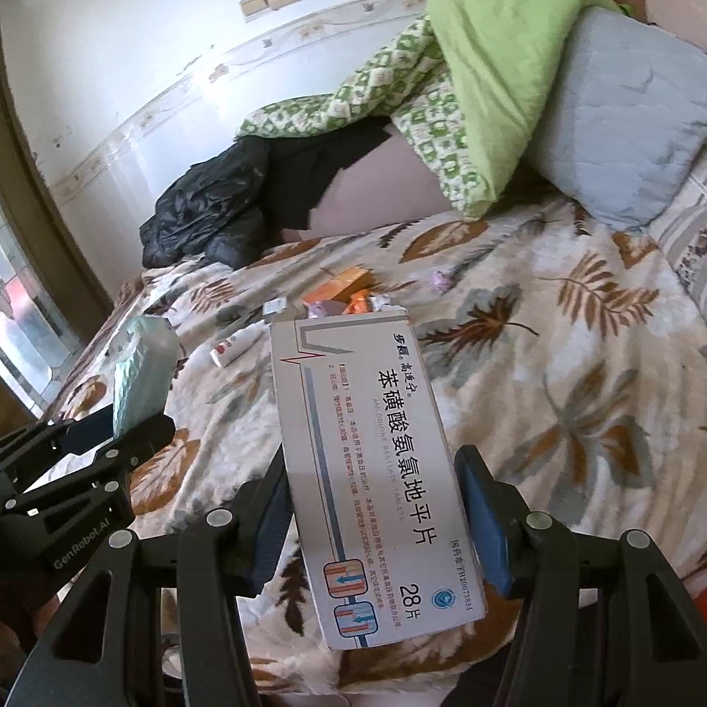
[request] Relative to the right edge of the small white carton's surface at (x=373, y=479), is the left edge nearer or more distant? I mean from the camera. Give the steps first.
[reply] Normal (right, down, forward): [0.13, -0.45, -0.88]
Result: Nearer.
